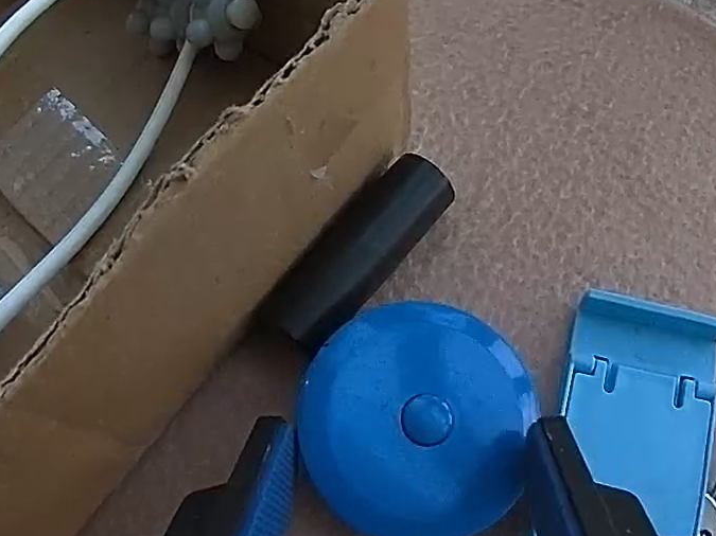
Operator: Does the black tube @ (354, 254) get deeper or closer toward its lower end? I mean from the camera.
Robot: Closer.
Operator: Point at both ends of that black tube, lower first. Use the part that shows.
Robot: (273, 344) and (436, 165)
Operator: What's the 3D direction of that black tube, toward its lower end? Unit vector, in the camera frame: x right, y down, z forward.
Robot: x=-0.65, y=0.72, z=-0.24
